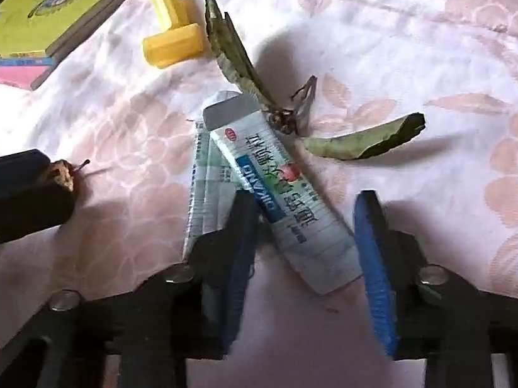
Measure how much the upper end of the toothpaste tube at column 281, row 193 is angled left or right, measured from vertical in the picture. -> 33 degrees left.
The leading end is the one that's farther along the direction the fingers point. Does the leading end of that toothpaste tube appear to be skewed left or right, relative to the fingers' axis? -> Left.
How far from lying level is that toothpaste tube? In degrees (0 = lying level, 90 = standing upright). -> 13 degrees.
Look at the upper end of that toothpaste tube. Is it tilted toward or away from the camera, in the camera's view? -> Away.
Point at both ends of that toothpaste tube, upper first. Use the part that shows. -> column 221, row 97 and column 344, row 286
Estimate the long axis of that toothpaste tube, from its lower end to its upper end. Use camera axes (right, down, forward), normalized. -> (-0.48, -0.80, 0.35)
